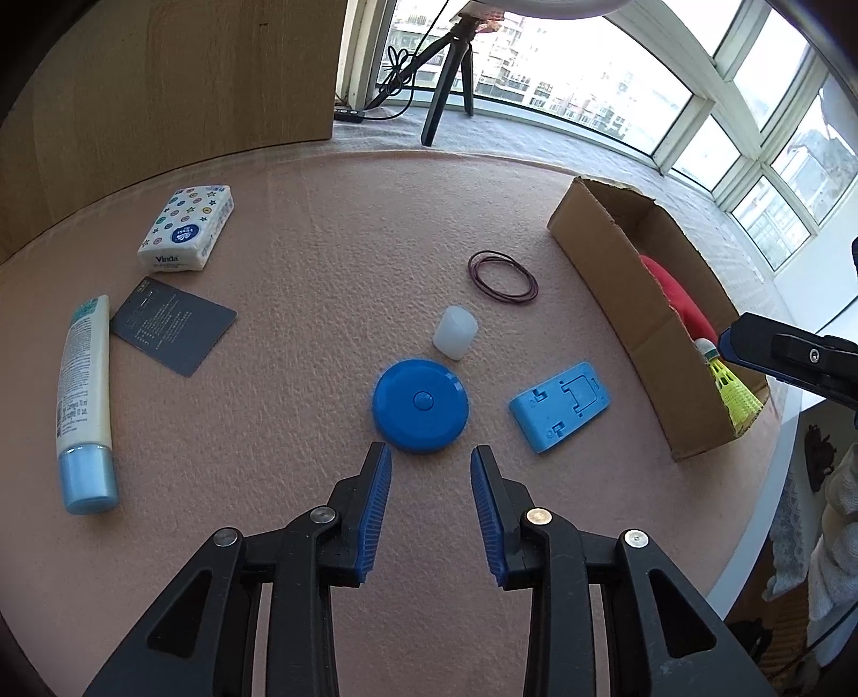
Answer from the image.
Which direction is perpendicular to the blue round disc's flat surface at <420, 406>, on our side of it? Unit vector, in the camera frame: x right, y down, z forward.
(0.20, -0.53, -0.82)

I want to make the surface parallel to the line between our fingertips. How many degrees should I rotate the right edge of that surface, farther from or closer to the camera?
Turn it 11 deg closer to the camera.

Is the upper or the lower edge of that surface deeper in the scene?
Upper.

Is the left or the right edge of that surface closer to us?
Left.

